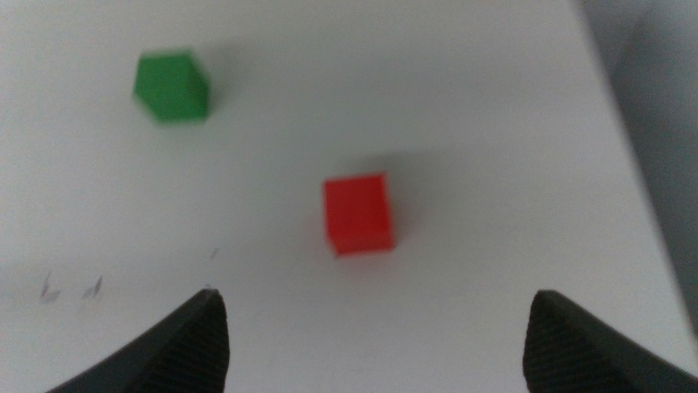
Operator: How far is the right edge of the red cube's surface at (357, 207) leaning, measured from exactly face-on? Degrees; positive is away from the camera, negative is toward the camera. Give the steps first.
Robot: Normal (right, down, forward): (-0.11, -0.39, -0.91)
Result: -6
